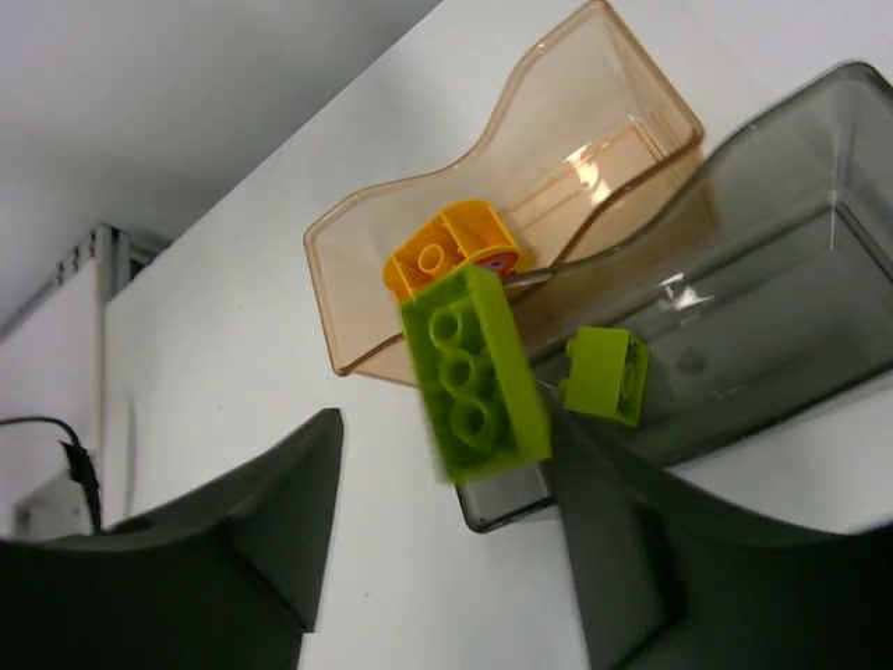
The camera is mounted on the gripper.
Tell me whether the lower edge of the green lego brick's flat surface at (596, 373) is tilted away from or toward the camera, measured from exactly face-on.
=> Toward the camera.
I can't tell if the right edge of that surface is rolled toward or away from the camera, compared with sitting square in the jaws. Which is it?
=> Toward the camera.
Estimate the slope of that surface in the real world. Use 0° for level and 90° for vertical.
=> 6 degrees.
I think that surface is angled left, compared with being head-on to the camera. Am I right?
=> Yes.
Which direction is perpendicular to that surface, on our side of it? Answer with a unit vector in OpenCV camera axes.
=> (-0.46, -0.24, -0.85)
